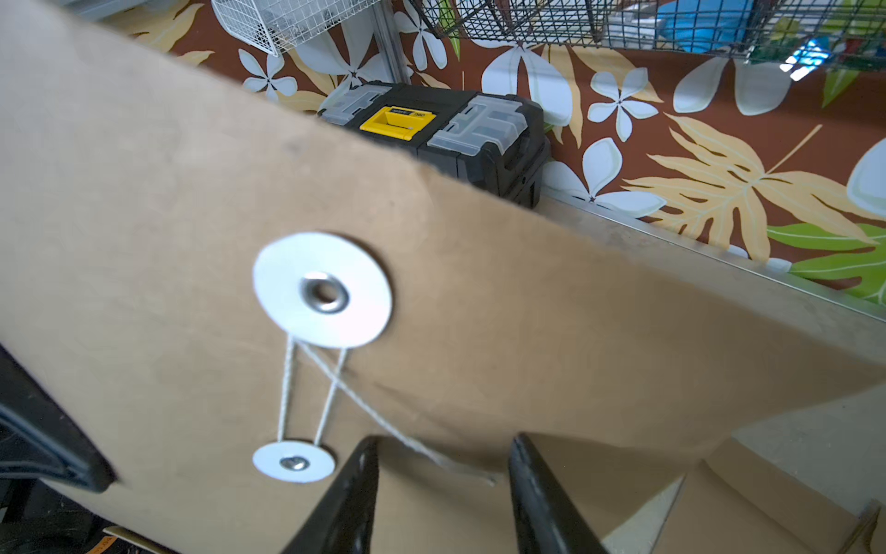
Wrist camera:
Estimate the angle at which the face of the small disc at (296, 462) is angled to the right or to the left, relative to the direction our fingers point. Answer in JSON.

{"direction": "left", "degrees": 5}

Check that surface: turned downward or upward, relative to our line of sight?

down

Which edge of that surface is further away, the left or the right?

left

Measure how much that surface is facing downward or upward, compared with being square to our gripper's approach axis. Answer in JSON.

{"direction": "down", "degrees": 6}

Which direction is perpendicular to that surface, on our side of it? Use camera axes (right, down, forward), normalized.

(-0.09, 0.53, -0.84)

